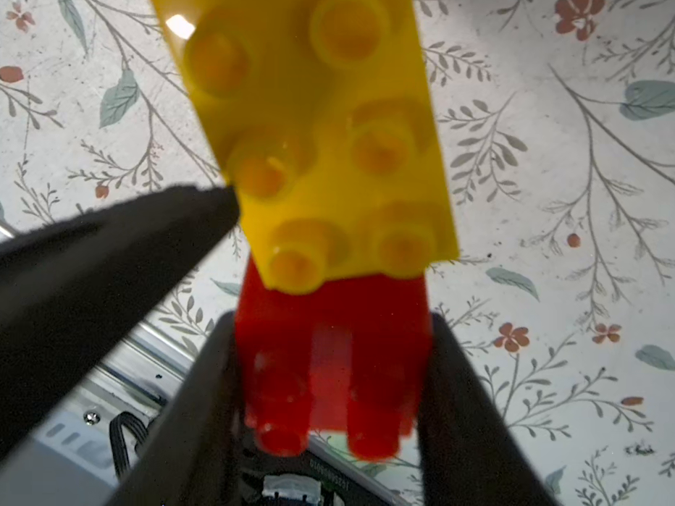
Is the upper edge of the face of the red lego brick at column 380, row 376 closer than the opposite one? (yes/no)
yes

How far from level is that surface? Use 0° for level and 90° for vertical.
15°

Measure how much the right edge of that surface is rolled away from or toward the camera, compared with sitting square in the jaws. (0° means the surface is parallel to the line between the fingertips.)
away from the camera by 1°

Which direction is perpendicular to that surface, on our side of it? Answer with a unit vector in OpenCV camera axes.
[0.01, 0.51, -0.86]

